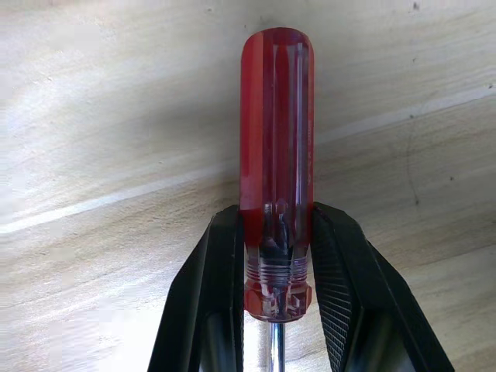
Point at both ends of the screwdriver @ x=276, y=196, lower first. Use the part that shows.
x=276, y=371 and x=274, y=28
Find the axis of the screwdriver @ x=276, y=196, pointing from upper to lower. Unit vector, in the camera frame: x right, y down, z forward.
x=0.01, y=1.00, z=0.05
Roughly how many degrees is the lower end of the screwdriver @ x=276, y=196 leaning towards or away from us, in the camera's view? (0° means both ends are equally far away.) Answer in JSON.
{"direction": "away", "degrees": 7}
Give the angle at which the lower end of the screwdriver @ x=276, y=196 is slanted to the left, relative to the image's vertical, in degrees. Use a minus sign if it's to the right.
0
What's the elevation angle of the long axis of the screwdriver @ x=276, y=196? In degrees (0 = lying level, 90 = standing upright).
1 degree.
